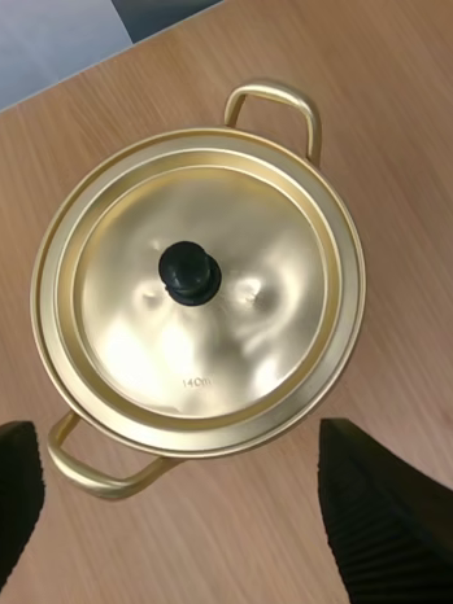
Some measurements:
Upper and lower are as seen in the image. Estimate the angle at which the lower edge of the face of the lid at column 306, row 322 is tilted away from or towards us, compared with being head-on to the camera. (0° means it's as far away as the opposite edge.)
12° towards us
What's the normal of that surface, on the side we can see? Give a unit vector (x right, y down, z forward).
x=-0.18, y=-0.25, z=-0.95
